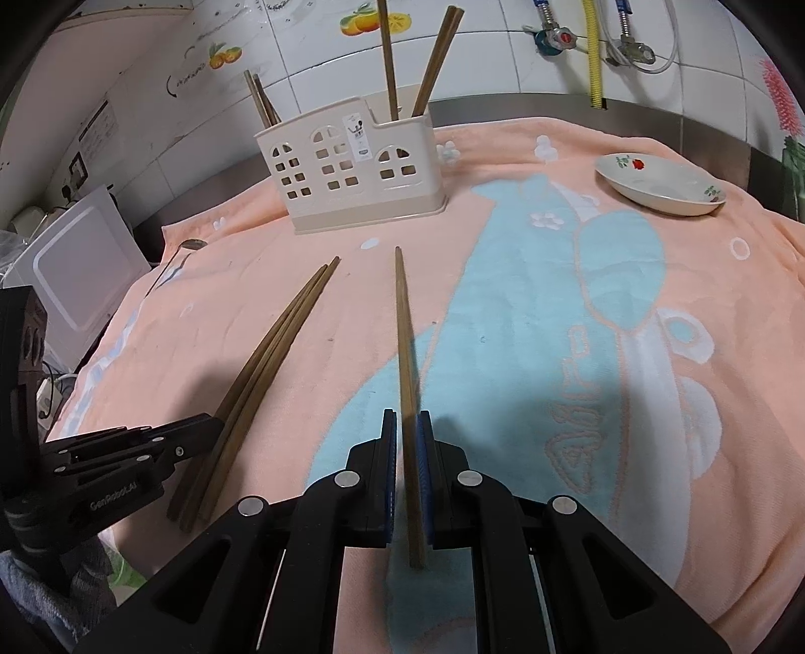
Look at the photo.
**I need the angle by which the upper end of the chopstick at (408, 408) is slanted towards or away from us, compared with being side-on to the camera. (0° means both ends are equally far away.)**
away by 51°

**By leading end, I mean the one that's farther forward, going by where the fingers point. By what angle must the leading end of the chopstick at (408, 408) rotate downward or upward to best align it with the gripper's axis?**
turn it down by 26°

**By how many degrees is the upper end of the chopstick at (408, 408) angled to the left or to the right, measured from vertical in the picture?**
left by 3°

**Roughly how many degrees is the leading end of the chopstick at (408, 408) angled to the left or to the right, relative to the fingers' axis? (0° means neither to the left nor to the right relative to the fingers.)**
left by 2°

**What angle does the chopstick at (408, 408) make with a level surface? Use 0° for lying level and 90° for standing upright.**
4°

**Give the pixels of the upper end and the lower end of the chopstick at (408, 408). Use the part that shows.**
(399, 246) and (416, 569)

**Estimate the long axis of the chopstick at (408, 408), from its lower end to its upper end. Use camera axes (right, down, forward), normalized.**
x=-0.03, y=-0.62, z=0.79

